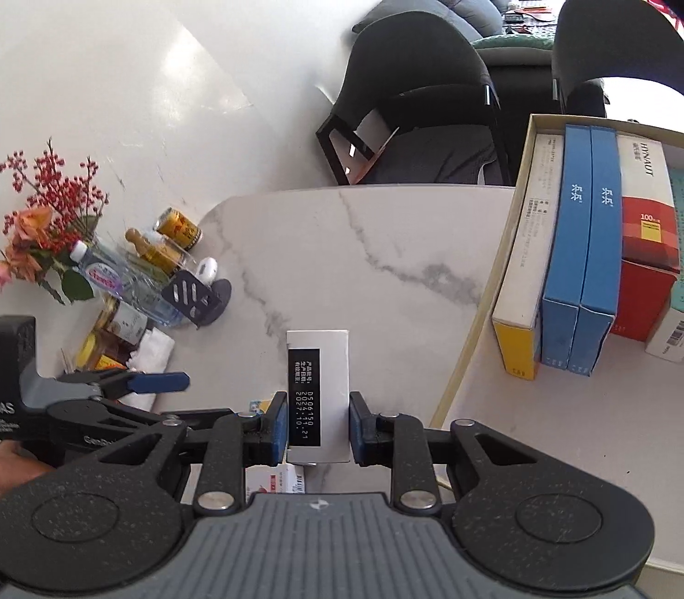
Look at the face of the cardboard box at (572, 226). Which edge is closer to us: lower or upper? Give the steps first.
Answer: Normal (right, down, forward): x=-0.49, y=-0.49, z=-0.72
Result: the lower edge
